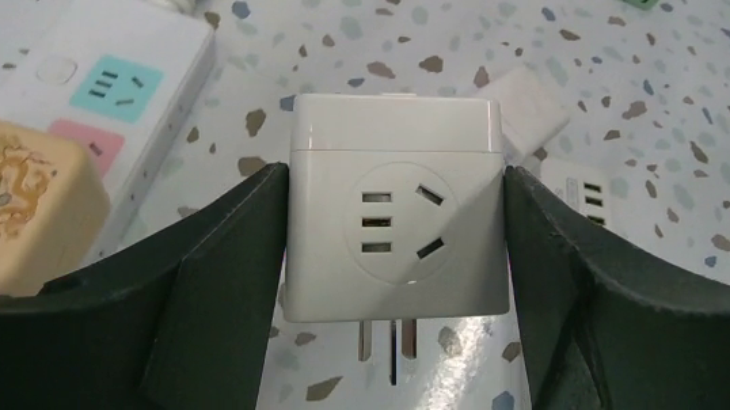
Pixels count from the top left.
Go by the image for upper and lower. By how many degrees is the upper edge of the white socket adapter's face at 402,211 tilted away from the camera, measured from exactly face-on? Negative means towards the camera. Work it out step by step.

Normal (right, down, forward): x=0.03, y=-0.03, z=-1.00
Result: 1

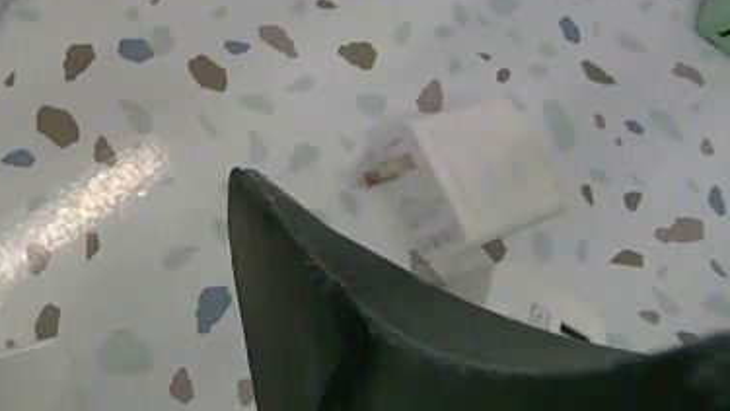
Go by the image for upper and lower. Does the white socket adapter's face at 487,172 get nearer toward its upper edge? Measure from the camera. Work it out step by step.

Normal (right, down, forward): x=0.51, y=-0.30, z=-0.81
Result: No.

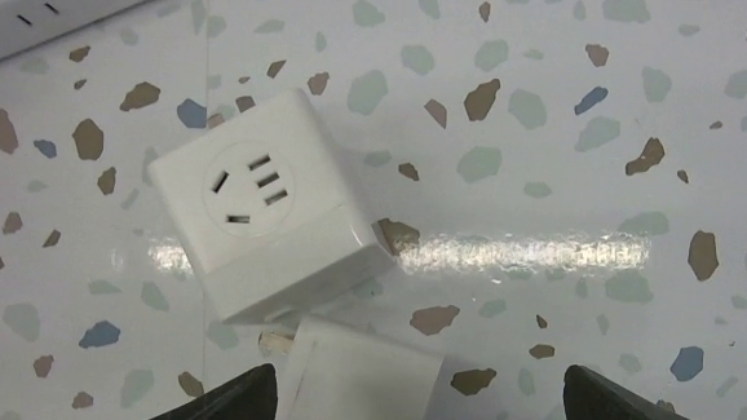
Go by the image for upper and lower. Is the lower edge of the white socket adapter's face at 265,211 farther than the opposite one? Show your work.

Normal (right, down, forward): x=-0.16, y=-0.22, z=-0.96
Result: No.

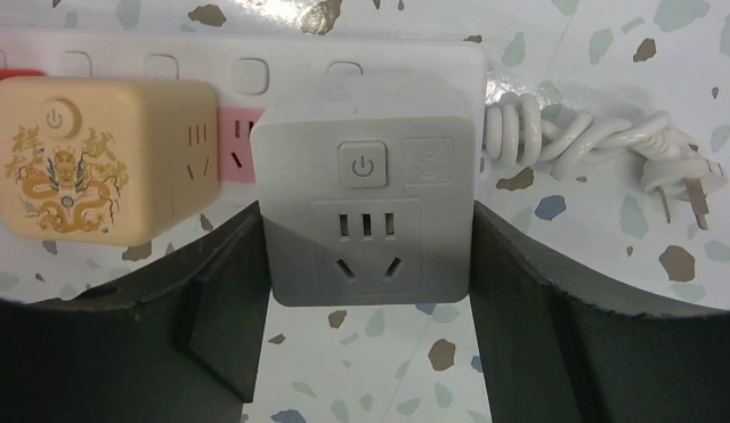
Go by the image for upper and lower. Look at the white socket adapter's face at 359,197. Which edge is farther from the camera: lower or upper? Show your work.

Normal (right, down, forward): x=-0.03, y=0.40, z=-0.92
Result: Lower.

